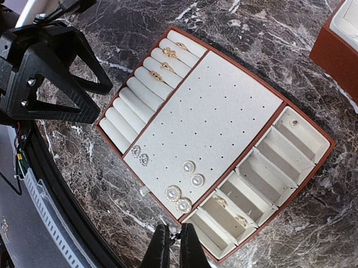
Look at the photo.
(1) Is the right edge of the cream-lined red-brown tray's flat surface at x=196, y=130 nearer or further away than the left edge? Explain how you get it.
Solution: Normal (right, down, forward): [-0.36, -0.12, -0.92]
Result: Nearer.
